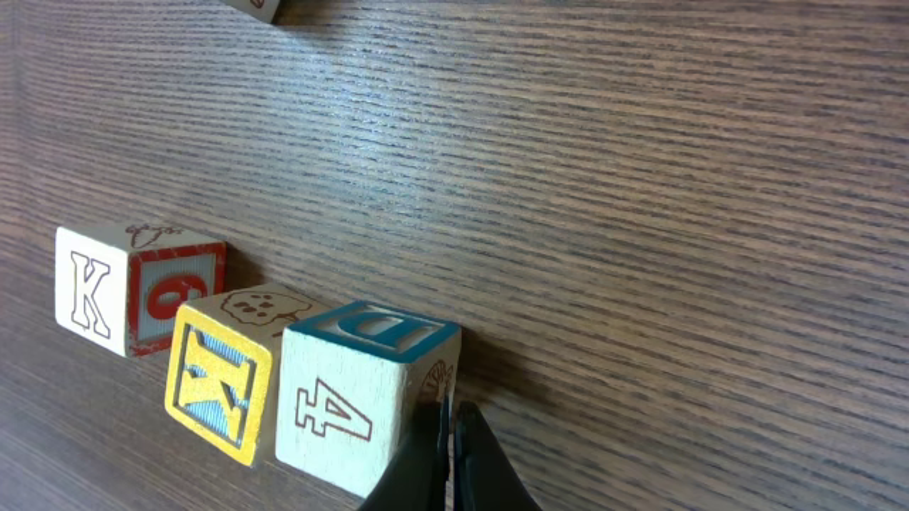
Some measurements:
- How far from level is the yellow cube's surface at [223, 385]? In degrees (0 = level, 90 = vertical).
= 2°
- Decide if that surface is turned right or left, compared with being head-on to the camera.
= left
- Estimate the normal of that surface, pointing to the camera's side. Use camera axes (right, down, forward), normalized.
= (-0.38, 0.07, -0.92)
